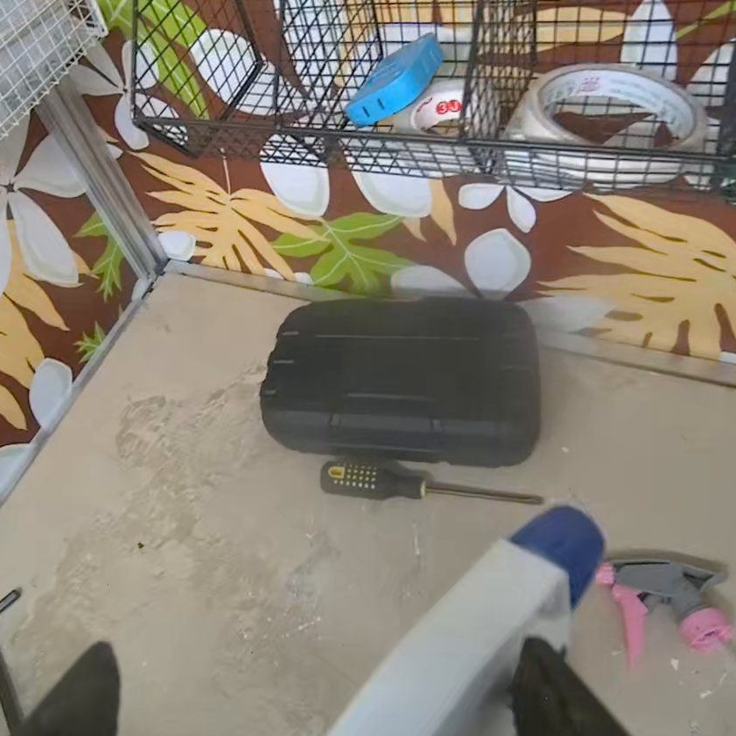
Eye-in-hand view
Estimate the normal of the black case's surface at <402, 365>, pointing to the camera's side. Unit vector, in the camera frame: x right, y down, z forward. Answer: x=-0.15, y=-0.57, z=-0.81
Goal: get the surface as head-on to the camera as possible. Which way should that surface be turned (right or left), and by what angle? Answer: turn it right by 8°
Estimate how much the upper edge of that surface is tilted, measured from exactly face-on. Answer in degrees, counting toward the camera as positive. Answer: -35
